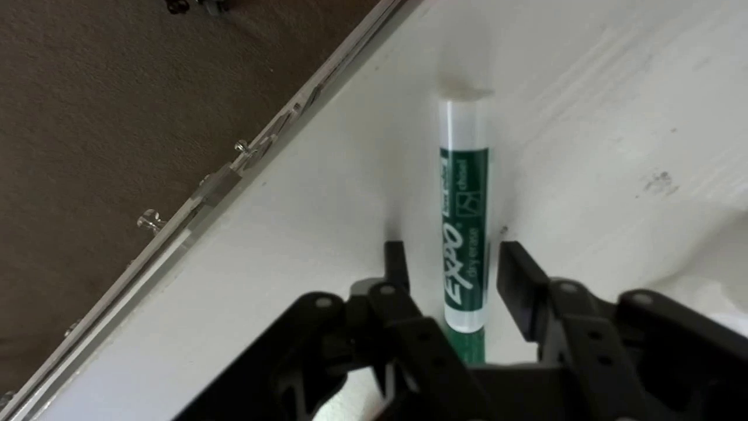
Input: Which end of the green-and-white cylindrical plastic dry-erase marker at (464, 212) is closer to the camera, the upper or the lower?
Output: upper
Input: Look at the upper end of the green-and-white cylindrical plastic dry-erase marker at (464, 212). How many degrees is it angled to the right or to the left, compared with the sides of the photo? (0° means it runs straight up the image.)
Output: left by 1 degree
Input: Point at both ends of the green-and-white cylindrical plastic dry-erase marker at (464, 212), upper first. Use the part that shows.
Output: (462, 92) and (466, 332)
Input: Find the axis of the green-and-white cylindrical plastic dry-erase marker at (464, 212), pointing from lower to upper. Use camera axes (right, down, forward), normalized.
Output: [-0.11, -0.90, -0.43]
